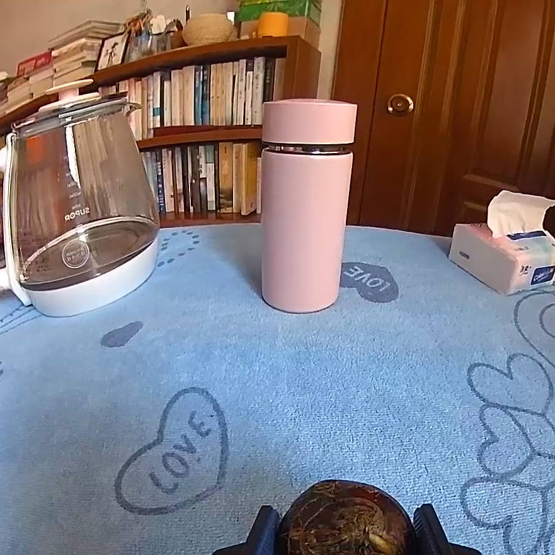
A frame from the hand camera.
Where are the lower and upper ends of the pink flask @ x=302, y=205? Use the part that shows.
x=302, y=312 and x=305, y=99
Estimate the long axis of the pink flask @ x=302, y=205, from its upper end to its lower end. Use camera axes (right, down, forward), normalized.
x=0.05, y=0.89, z=0.46
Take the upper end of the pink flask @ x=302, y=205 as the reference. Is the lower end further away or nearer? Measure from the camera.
further away
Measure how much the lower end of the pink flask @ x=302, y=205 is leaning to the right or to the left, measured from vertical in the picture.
1 degree to the left
